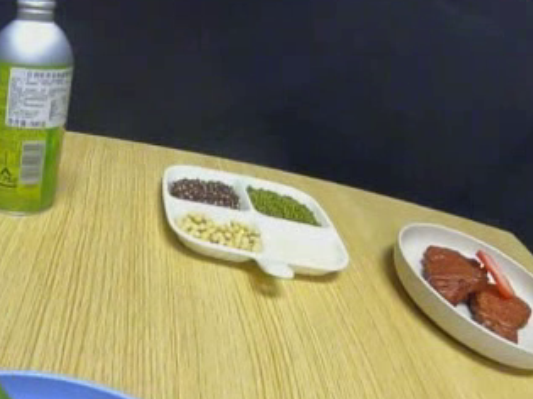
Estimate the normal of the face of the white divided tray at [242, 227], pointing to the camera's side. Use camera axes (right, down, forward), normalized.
[0.28, -0.88, -0.39]

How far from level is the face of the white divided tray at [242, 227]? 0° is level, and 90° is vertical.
2°

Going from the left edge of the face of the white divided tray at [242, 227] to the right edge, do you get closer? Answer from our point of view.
No

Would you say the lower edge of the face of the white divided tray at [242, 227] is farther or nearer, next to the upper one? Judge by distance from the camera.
Nearer

